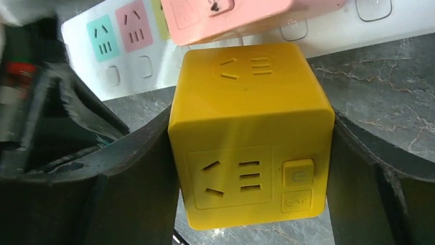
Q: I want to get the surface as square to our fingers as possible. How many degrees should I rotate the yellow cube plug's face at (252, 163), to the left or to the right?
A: Turn it to the left by 7 deg
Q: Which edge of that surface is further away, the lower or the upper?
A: The lower edge
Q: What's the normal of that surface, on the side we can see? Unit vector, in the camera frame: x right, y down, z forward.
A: (0.00, 0.55, -0.84)
